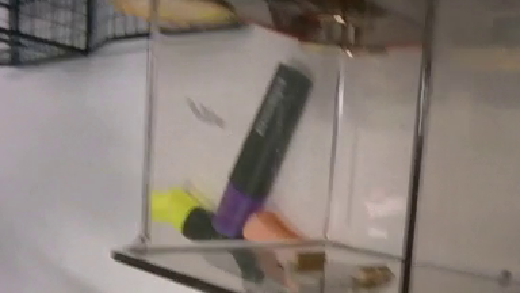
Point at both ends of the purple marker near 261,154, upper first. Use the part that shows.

300,70 and 223,235

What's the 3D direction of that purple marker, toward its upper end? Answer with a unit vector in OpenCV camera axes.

x=0.41, y=-0.86, z=-0.30

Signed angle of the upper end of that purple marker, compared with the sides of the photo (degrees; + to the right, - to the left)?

25

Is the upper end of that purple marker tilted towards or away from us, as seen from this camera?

towards us

